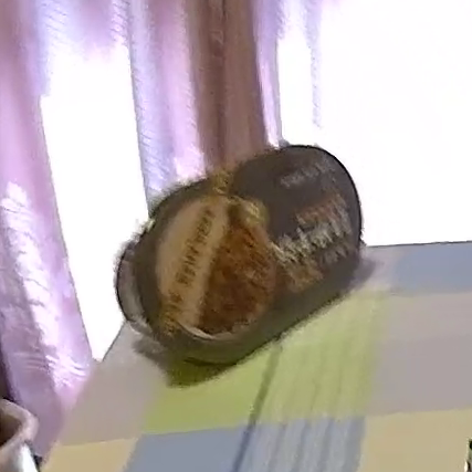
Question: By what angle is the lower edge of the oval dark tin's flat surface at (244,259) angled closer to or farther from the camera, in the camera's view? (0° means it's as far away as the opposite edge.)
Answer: 7° closer

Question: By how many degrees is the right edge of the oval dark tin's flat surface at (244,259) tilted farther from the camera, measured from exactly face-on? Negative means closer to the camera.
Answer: 38

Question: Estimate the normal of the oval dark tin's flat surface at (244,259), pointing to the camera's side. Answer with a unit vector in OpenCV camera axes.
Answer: x=0.60, y=-0.12, z=-0.79

